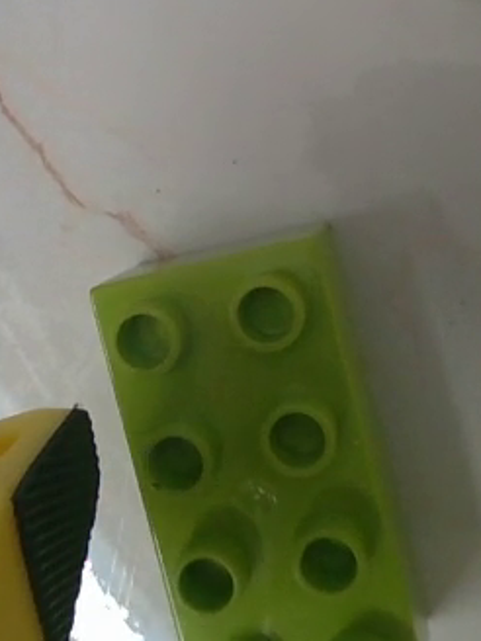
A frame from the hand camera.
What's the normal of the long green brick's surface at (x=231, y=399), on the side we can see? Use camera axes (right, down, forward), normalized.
x=-0.19, y=0.20, z=-0.96
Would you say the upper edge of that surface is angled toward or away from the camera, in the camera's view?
Toward.
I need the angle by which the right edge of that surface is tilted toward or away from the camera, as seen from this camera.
Toward by 12 degrees.
